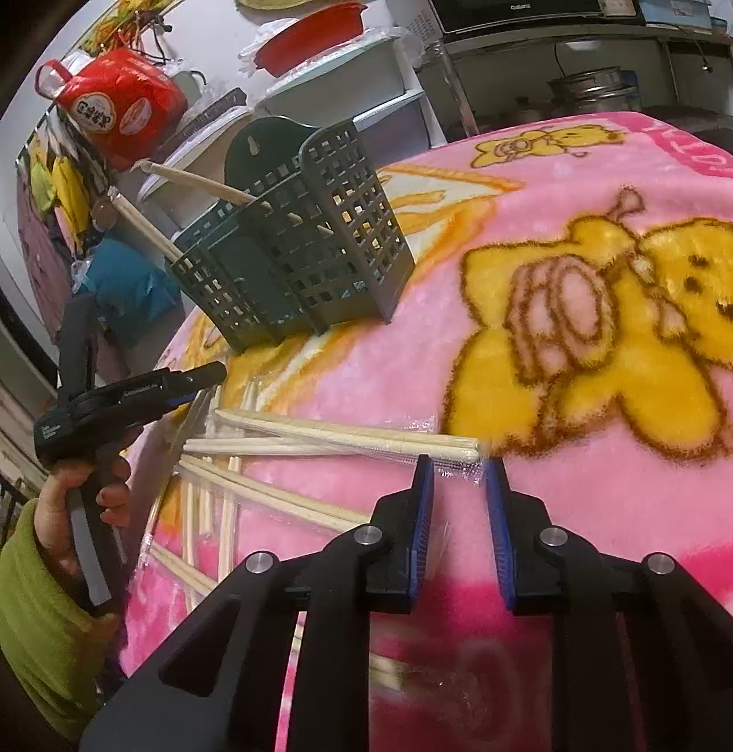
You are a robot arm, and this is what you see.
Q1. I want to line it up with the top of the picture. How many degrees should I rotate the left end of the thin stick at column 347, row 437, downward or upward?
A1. Turn it 8° down.

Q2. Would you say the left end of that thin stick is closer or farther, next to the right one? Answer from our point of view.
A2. Farther.

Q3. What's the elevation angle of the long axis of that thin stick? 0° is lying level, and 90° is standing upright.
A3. 2°.

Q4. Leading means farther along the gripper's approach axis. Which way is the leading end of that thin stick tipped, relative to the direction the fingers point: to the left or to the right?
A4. Left.

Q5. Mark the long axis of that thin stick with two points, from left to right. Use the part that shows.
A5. column 216, row 413 and column 482, row 453

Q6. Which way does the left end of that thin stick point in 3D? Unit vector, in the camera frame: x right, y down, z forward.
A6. [-0.79, -0.01, 0.62]

